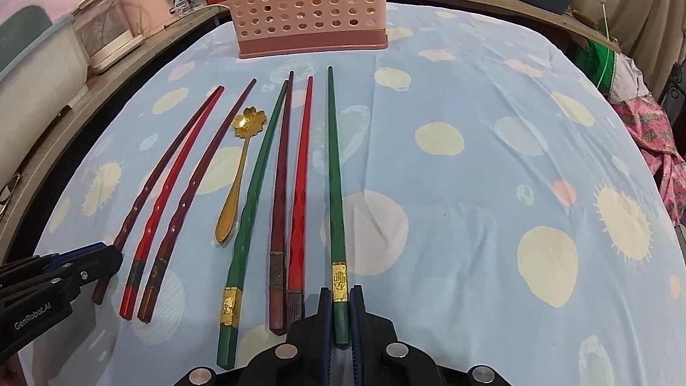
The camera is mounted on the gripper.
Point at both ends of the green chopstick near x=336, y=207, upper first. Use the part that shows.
x=330, y=66 and x=343, y=349
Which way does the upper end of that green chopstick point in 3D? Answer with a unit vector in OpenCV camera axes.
x=-0.05, y=-0.76, z=0.65
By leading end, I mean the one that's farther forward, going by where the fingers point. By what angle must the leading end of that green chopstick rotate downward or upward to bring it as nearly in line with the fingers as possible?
turn it 42° down
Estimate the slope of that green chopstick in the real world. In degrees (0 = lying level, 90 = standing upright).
1°
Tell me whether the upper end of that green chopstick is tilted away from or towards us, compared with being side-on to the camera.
away
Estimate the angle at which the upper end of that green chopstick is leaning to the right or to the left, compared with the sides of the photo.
3° left
